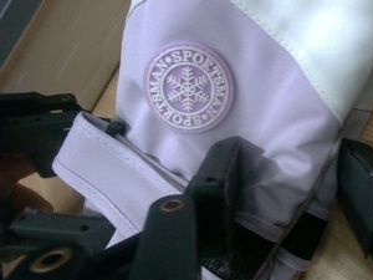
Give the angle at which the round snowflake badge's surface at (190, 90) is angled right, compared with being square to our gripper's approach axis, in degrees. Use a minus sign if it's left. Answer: -10
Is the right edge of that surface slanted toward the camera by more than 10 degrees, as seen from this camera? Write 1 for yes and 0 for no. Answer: 1
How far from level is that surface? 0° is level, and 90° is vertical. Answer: 40 degrees.
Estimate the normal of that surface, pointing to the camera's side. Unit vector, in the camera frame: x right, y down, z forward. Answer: (-0.43, 0.21, -0.88)
